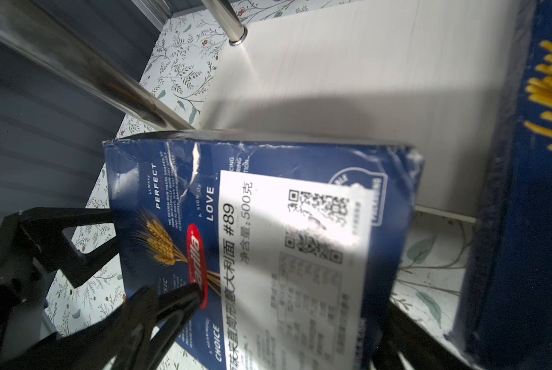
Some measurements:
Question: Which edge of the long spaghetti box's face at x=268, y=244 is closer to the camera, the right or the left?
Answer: The right edge.

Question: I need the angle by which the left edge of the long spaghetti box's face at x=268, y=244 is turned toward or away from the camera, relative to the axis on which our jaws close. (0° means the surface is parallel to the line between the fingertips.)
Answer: 36° away from the camera.

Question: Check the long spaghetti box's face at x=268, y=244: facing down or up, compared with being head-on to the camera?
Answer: Down.

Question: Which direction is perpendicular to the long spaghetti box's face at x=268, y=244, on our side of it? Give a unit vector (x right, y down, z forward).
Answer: [-0.51, 0.16, -0.85]

